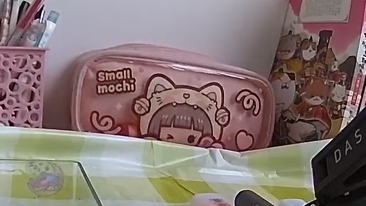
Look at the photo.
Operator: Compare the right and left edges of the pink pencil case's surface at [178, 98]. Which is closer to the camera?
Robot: the left edge
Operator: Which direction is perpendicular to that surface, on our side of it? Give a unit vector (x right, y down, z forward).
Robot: x=0.36, y=0.12, z=-0.92
